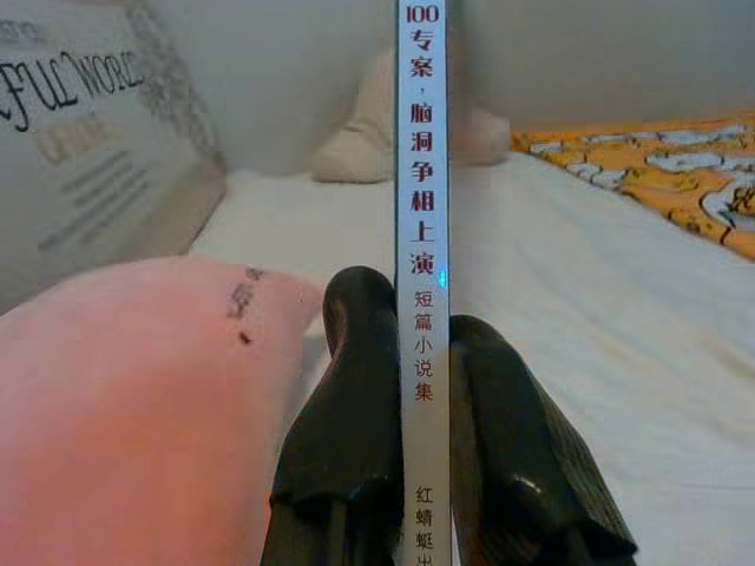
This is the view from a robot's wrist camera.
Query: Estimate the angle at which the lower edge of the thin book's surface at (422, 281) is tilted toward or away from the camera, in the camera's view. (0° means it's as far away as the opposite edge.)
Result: 7 deg toward the camera
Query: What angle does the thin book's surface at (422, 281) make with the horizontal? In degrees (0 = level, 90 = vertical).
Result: 56 deg
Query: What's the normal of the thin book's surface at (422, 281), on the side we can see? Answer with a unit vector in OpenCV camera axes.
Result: [-0.16, -0.11, -0.98]
